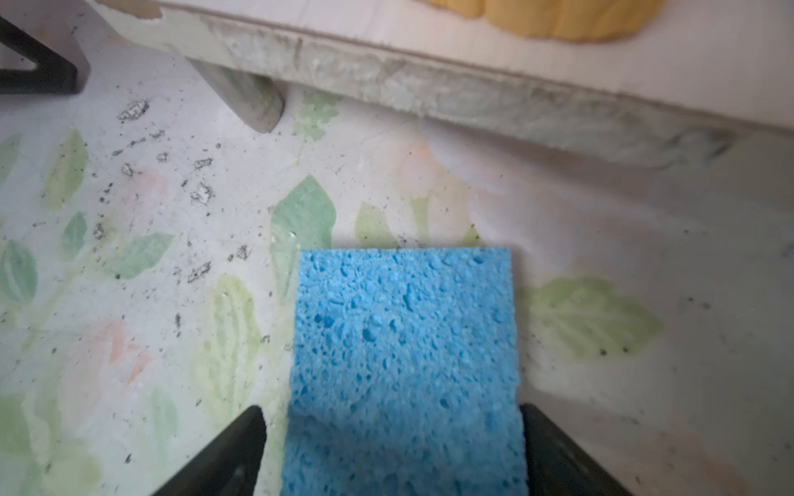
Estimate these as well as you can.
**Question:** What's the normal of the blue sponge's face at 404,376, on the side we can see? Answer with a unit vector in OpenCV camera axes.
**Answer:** (-0.10, -0.28, -0.95)

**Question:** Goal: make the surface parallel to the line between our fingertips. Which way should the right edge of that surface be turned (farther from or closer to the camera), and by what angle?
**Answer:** Turn it 8 deg farther from the camera

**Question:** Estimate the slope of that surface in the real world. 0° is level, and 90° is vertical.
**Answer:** 1 deg

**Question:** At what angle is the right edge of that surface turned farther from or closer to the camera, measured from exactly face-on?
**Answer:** 4 deg closer to the camera

